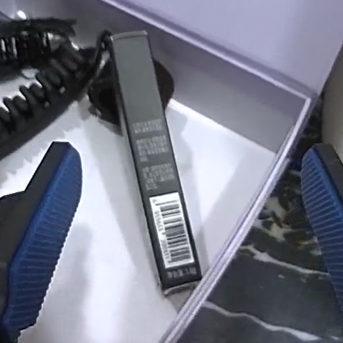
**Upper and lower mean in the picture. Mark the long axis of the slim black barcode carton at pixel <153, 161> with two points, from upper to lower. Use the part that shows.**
<126, 31> and <183, 289>

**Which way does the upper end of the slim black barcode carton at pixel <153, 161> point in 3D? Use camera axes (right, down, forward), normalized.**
x=-0.22, y=-0.97, z=0.07

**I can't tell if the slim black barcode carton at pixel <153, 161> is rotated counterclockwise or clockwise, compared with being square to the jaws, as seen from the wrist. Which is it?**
counterclockwise

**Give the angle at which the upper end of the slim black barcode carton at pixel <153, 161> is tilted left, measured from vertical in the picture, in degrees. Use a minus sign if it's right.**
12

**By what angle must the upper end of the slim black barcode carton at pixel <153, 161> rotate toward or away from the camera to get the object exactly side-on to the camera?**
turn it 6 degrees toward the camera

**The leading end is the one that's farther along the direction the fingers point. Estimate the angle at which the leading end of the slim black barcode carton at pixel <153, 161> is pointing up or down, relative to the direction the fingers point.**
54 degrees up

